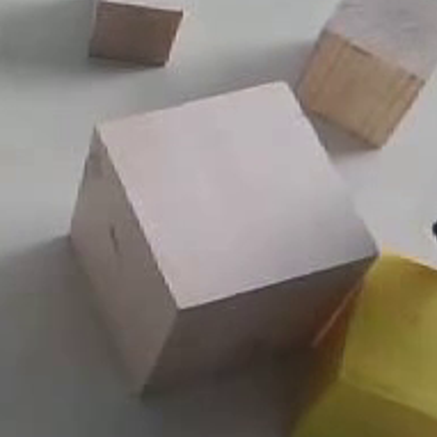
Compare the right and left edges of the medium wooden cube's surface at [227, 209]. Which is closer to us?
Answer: Left.
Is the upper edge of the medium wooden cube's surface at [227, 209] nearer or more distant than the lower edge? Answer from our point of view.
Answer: More distant.
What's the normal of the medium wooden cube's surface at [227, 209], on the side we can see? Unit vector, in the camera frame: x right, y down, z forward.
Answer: (0.25, -0.52, -0.82)
